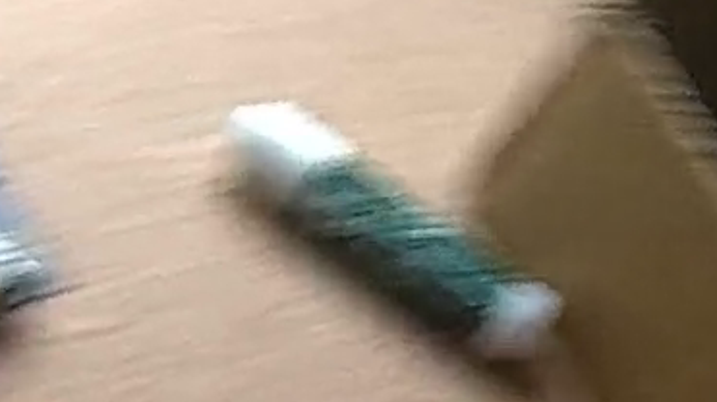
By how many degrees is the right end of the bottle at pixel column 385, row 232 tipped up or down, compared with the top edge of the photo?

38° down

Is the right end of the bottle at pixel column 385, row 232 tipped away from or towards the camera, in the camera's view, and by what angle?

2° away

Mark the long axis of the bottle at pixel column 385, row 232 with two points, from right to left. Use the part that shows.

column 537, row 353 and column 230, row 115

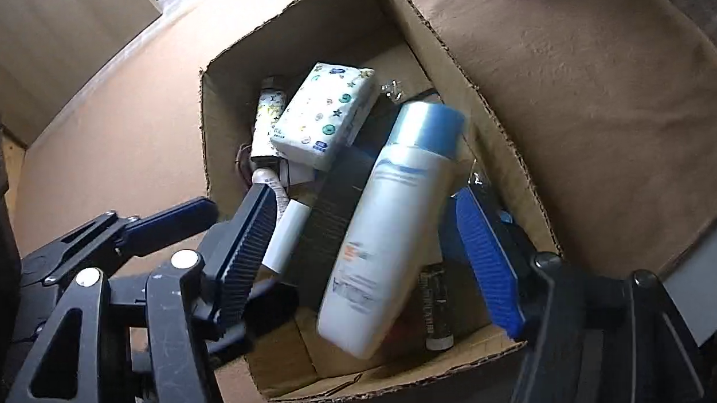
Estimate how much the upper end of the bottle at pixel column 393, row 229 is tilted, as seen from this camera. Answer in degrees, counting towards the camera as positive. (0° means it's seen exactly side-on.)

-4

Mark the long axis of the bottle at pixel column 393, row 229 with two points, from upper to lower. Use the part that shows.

column 437, row 103 and column 343, row 352

